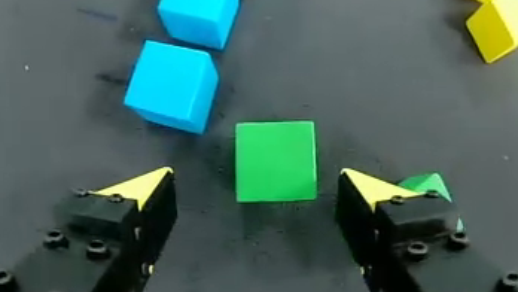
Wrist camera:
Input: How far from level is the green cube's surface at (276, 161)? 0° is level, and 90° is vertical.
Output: 2°
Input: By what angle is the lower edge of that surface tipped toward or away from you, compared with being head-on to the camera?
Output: 7° toward
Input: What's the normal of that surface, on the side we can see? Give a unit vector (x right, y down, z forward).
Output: (-0.04, -0.17, -0.98)
